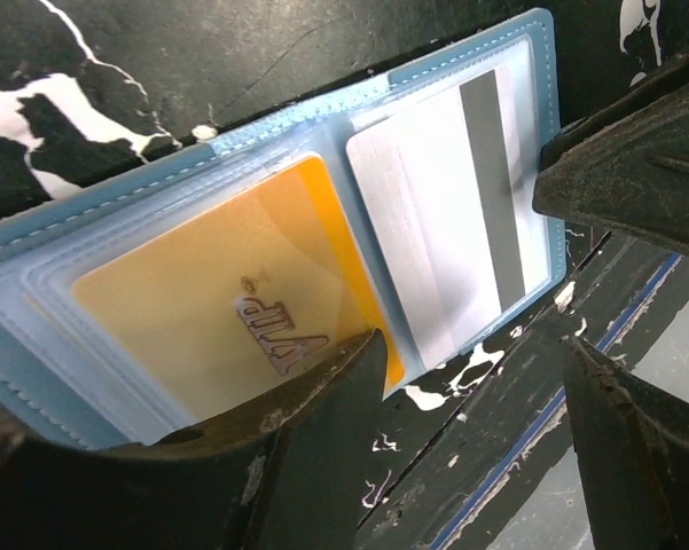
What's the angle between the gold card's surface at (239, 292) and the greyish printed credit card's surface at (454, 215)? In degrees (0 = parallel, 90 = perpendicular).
0°.
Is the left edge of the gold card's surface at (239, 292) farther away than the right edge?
No.
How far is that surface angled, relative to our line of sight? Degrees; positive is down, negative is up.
29
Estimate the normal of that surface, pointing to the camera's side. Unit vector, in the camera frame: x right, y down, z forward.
[0.43, 0.43, -0.79]
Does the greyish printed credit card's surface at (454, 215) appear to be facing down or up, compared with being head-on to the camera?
Down.
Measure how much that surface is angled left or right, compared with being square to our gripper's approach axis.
Right by 39°.
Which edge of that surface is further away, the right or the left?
Right.
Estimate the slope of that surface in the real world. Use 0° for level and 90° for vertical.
1°.
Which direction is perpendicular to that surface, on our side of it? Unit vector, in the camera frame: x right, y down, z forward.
[0.42, 0.44, -0.79]
